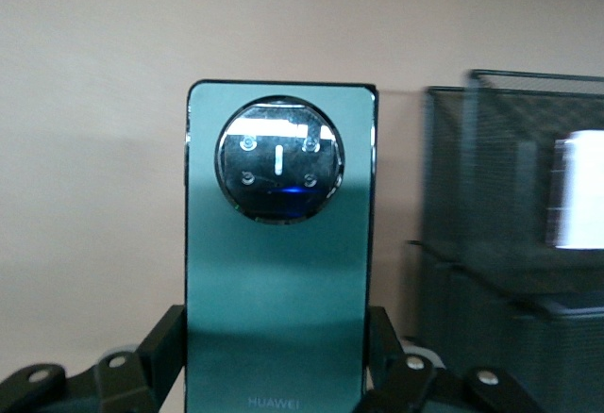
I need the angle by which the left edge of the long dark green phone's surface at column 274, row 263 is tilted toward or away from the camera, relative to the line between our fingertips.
1 degree away
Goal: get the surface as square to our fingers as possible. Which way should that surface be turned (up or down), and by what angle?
Turn it 3 degrees down
